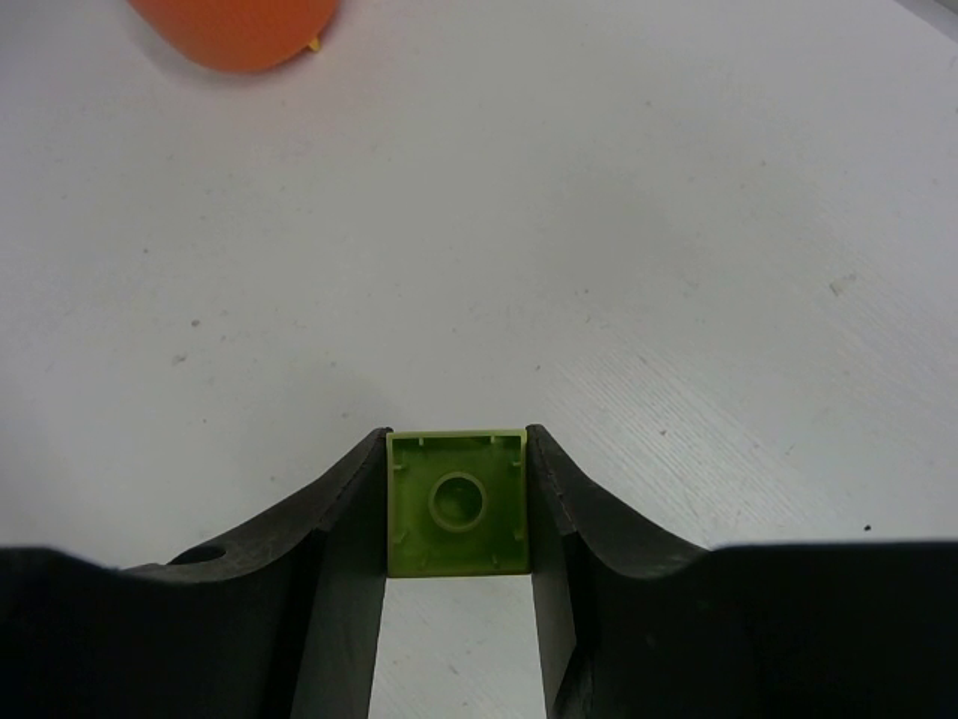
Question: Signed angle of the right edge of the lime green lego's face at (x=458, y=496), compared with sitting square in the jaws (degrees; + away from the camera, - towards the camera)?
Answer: 3

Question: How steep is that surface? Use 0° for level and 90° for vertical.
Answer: 11 deg.

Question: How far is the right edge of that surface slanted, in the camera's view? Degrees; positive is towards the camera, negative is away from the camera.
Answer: 0

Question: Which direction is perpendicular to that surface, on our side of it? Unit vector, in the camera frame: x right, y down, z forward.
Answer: [0.04, -0.27, -0.96]

